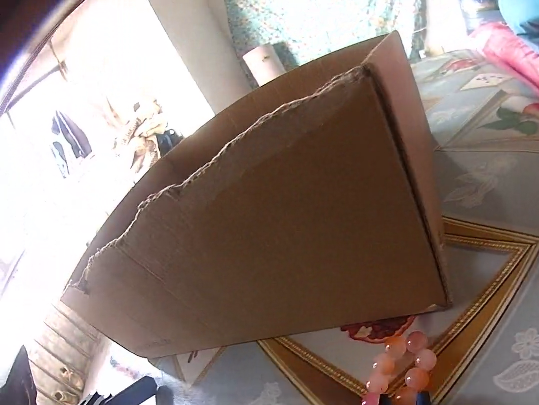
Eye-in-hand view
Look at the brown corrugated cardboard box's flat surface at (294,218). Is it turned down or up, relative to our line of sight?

down

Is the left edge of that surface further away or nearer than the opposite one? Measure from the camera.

further away

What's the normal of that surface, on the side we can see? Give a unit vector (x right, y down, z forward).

x=-0.28, y=0.60, z=-0.75

